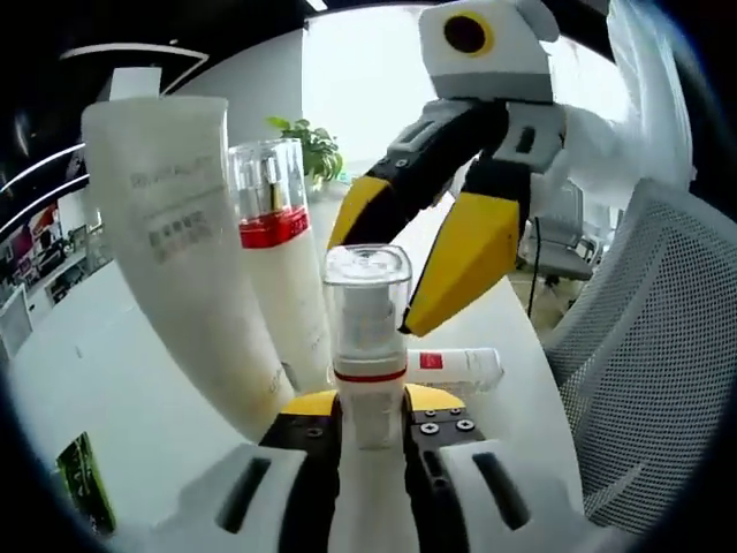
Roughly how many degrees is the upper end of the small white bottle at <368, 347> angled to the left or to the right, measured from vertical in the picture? Left by 3 degrees.
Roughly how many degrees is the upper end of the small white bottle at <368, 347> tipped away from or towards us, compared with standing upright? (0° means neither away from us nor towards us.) Away by 8 degrees.
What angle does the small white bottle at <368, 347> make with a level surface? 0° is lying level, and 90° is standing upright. 82 degrees.
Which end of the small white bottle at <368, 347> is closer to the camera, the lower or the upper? Upper.
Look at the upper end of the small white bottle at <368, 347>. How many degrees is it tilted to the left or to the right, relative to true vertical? 0 degrees.
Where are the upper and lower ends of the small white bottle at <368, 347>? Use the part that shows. <364, 245> and <374, 448>
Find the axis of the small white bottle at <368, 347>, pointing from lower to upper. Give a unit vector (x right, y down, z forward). (-0.04, -0.93, -0.36)
